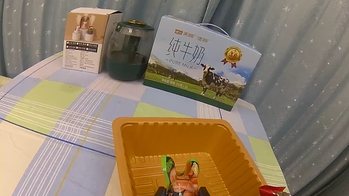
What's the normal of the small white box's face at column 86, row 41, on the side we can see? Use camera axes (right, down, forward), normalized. (-0.01, 0.47, -0.89)
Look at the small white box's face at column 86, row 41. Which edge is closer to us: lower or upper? The upper edge.
